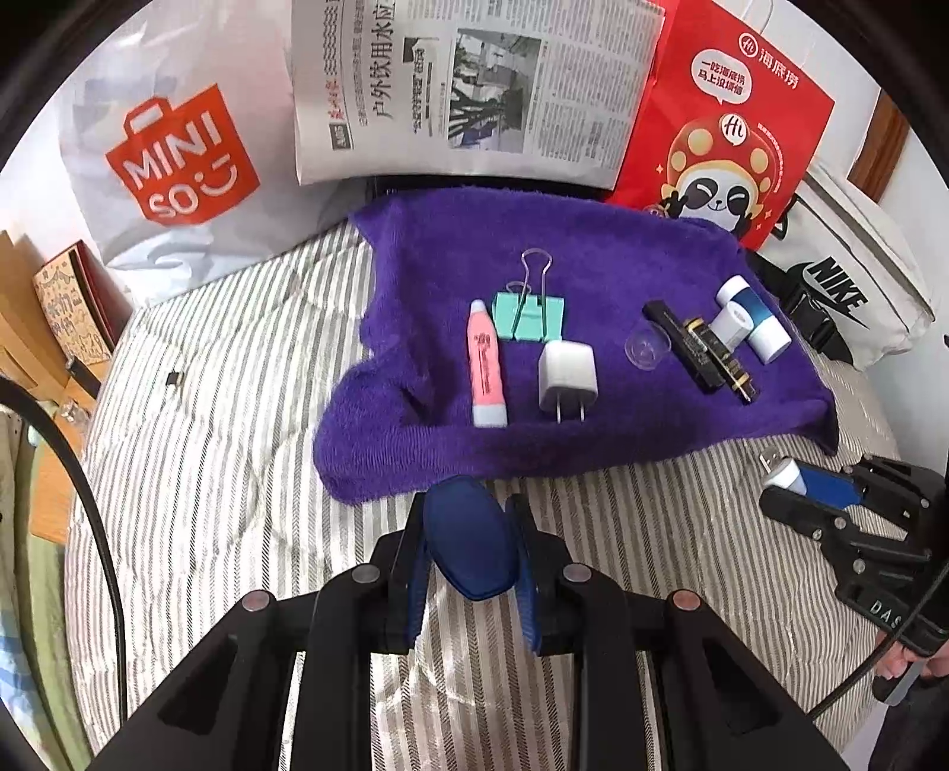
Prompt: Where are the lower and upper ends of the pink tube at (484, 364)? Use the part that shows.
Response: (491, 428) and (477, 300)

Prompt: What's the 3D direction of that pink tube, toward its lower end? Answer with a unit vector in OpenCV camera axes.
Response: [0.07, 0.83, -0.56]

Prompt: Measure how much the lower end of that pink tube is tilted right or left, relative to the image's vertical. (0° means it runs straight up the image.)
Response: right by 6 degrees

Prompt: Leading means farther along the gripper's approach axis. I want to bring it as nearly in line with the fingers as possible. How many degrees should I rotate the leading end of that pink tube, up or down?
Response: turn it down by 45 degrees

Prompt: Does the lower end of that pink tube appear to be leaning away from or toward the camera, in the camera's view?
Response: toward

